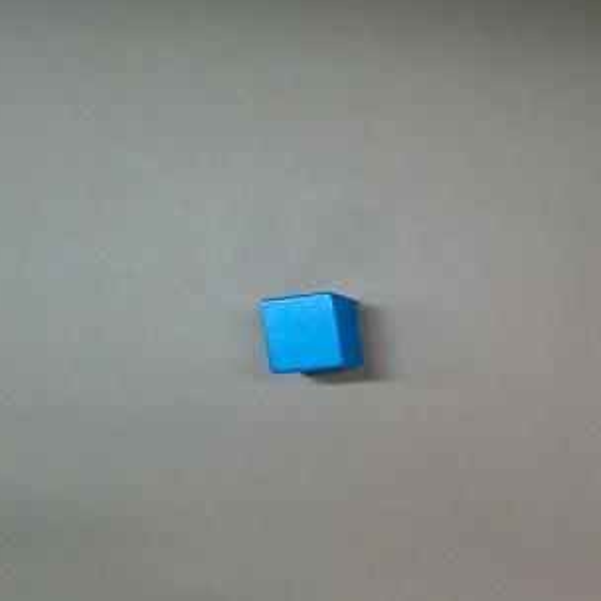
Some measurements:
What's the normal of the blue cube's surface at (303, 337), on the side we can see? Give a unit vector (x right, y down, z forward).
[-0.30, -0.08, -0.95]
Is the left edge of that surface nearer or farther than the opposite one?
Farther
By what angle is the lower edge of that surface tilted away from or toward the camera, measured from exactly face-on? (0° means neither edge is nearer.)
Toward the camera by 2 degrees
